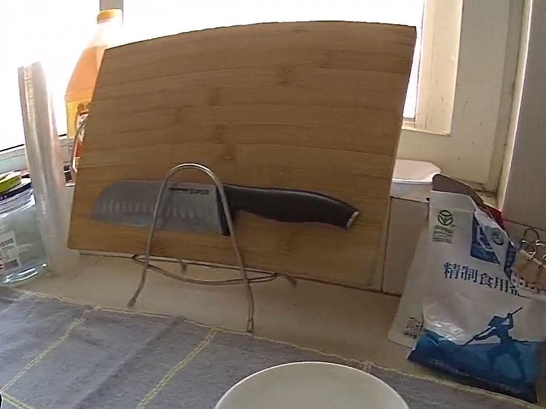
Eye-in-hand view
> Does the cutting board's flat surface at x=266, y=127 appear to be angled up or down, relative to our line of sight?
up
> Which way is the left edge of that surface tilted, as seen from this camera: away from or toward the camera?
away
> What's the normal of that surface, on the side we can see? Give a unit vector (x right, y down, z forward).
[-0.38, -0.13, -0.91]
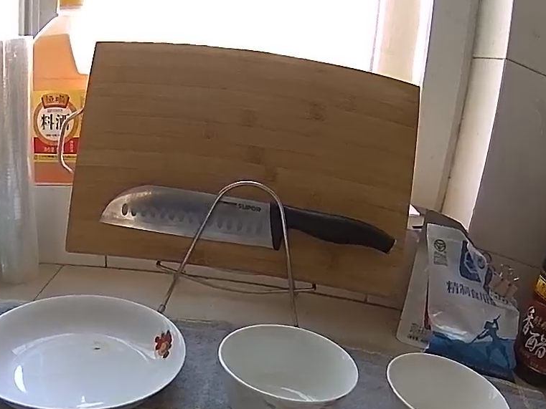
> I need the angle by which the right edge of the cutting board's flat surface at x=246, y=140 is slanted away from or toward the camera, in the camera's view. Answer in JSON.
{"direction": "away", "degrees": 1}
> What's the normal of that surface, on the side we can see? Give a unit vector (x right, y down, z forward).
[0.07, -0.15, -0.99]
